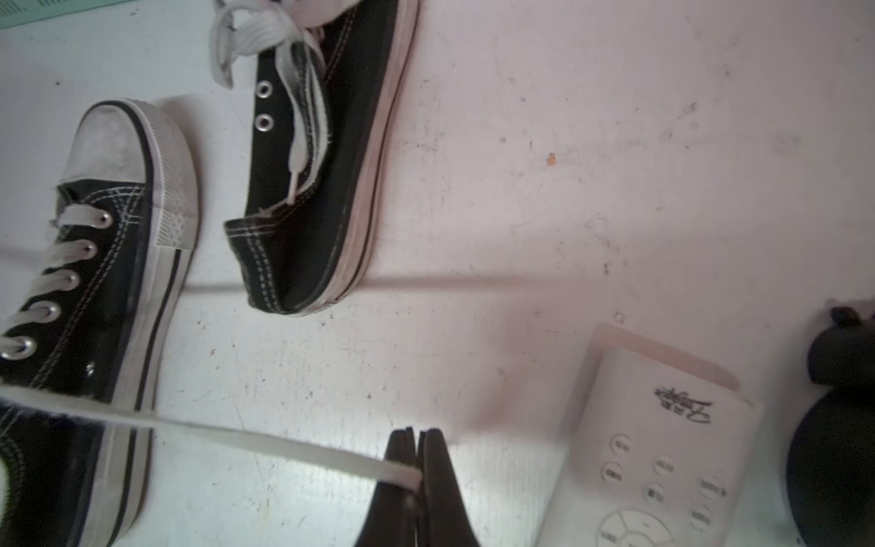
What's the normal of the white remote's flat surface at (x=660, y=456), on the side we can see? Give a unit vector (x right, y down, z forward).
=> x=-0.14, y=-0.12, z=-0.98
